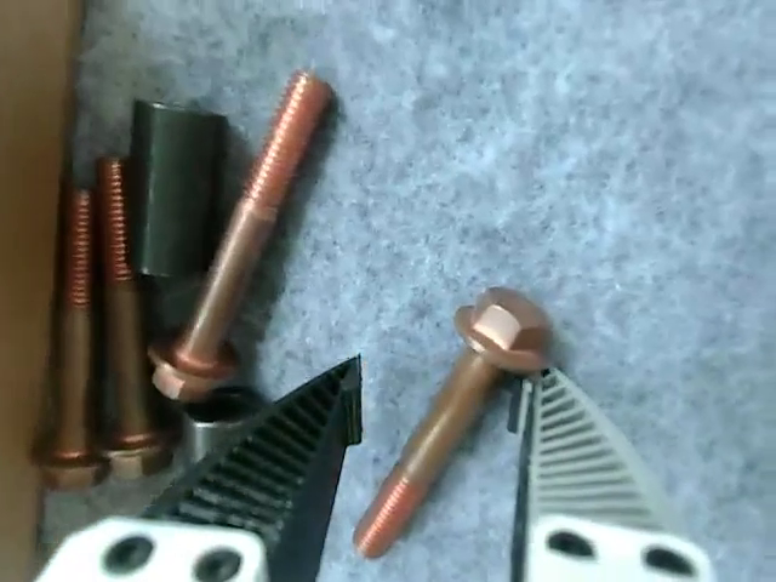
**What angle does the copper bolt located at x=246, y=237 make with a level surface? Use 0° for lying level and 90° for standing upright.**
5°.

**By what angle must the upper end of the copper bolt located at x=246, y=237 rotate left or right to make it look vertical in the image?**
Turn it 22° left.

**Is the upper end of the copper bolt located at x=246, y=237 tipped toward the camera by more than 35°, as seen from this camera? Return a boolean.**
False

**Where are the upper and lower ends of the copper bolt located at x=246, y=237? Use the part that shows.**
x=311, y=74 and x=180, y=401

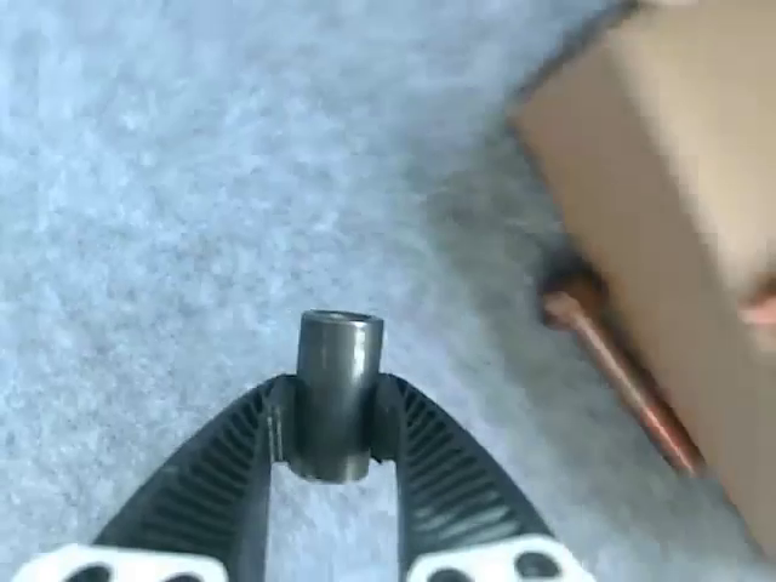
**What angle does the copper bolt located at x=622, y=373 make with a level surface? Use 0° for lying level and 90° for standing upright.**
7°.

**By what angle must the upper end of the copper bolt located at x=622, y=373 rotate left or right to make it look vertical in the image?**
Turn it 36° right.

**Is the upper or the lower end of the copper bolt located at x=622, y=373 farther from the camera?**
Lower.

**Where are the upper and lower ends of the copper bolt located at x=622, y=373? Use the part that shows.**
x=558, y=284 and x=696, y=474

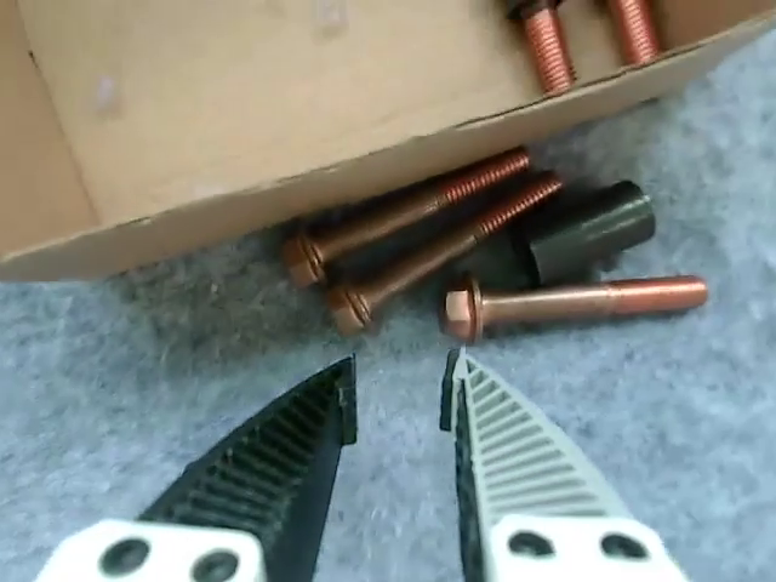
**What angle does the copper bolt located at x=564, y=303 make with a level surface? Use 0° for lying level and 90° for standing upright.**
4°.

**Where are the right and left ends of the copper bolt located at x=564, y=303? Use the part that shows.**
x=707, y=290 and x=440, y=313

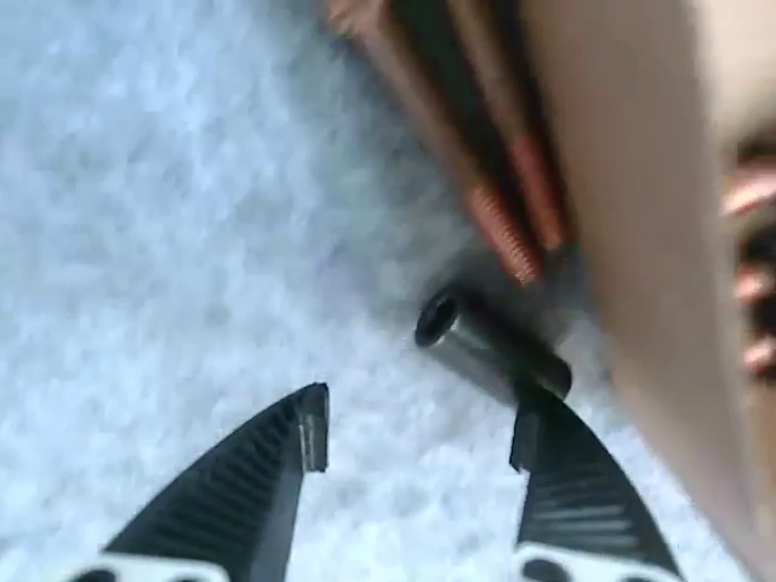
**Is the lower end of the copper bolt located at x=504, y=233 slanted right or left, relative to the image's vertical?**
Right.

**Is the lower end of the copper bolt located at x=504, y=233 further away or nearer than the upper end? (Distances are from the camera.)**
Further away.

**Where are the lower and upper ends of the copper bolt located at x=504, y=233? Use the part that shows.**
x=533, y=280 and x=475, y=186

